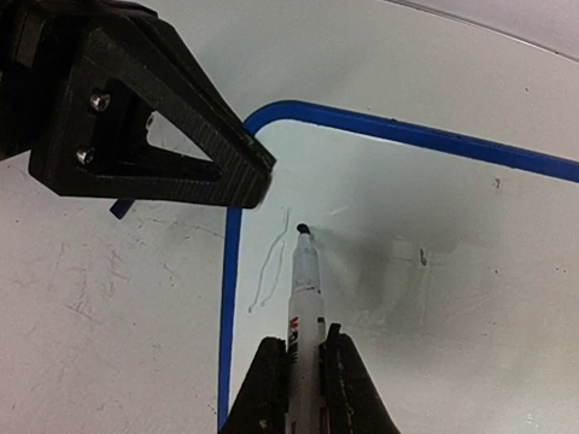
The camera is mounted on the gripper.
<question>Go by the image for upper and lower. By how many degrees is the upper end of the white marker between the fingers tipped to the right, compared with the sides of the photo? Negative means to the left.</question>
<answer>0</answer>
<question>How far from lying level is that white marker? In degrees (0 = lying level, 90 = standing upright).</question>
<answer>29 degrees</answer>
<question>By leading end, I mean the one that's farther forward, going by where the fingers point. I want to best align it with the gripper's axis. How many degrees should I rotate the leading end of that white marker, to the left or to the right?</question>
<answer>turn it left by 1 degree</answer>
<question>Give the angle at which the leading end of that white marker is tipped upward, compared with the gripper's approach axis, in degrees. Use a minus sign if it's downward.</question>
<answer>-7</answer>
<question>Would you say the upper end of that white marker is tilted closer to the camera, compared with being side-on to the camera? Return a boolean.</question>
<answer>false</answer>
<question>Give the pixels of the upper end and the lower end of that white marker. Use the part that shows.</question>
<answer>(306, 224) and (304, 433)</answer>
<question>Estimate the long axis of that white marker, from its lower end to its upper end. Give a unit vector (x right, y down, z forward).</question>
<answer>[0.04, -0.49, 0.87]</answer>
